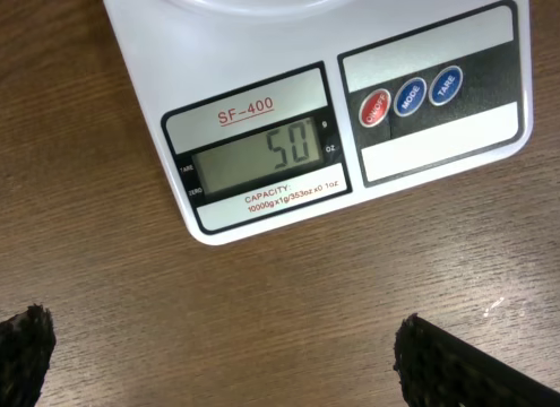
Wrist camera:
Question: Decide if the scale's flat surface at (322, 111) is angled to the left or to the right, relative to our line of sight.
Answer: to the right

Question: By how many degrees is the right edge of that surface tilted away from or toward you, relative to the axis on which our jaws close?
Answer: 1° away from me

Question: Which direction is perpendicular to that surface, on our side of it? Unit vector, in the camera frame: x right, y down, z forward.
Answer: [0.14, 0.31, -0.94]

